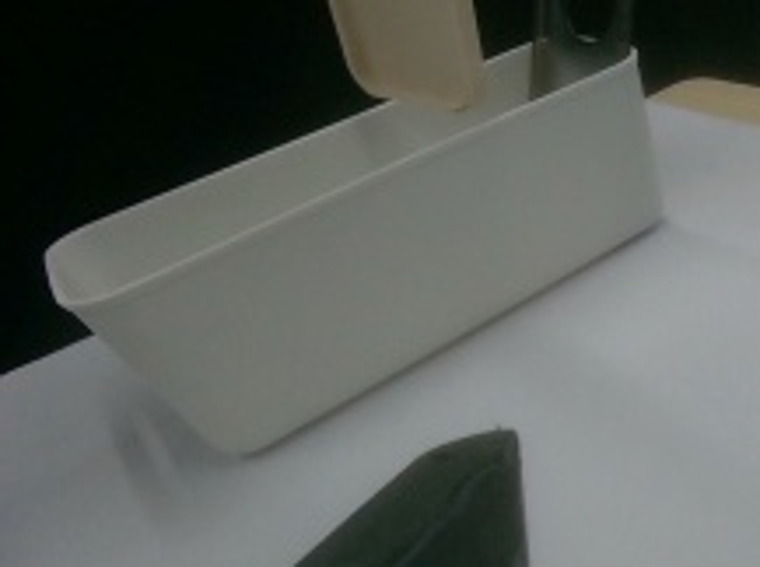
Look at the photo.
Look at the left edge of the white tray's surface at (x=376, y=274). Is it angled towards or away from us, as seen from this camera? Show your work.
Normal (right, down, forward): (0.32, 0.32, -0.89)
Result: towards us

